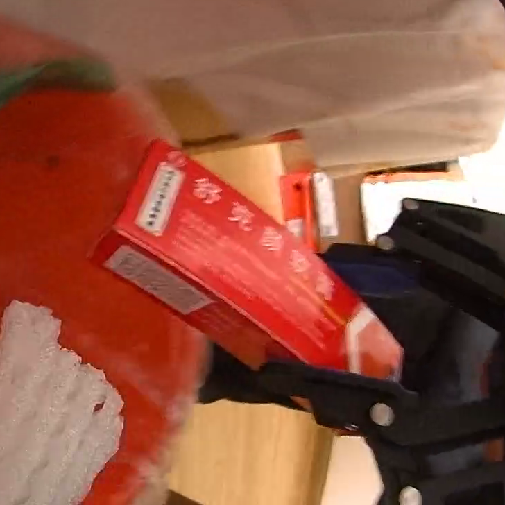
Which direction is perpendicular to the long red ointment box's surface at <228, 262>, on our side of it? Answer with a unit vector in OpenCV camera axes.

[0.61, -0.29, -0.74]

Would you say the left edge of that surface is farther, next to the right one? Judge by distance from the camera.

No

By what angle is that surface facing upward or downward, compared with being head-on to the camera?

20 degrees upward

